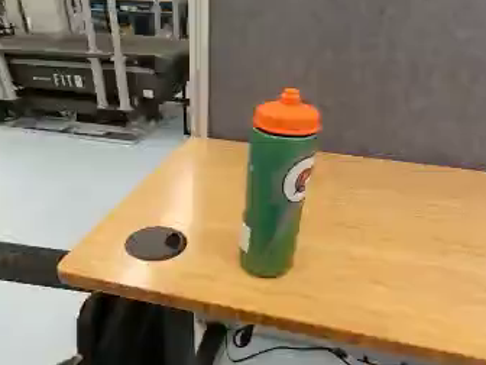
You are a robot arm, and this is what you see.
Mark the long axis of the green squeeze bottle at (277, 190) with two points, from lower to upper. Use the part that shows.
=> (266, 278) and (289, 88)
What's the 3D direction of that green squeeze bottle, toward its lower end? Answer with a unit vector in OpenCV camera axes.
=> x=-0.05, y=0.93, z=0.36
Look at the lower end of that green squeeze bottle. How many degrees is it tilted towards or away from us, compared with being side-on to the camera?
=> 24° away from us
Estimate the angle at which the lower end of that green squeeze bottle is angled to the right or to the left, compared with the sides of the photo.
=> 7° to the left
